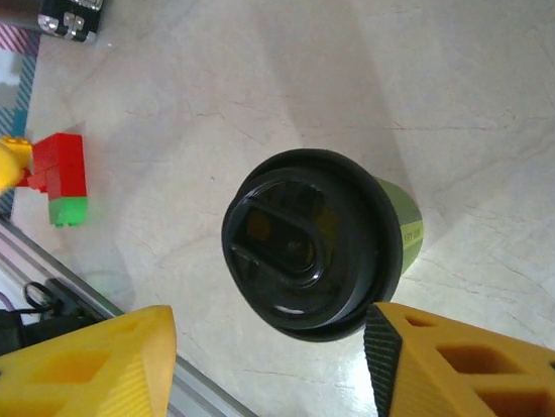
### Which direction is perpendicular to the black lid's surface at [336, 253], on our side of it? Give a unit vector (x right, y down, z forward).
x=-0.57, y=0.05, z=-0.82

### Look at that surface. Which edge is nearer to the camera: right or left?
Right.

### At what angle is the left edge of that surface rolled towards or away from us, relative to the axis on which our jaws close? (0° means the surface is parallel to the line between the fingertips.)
Away by 36 degrees.

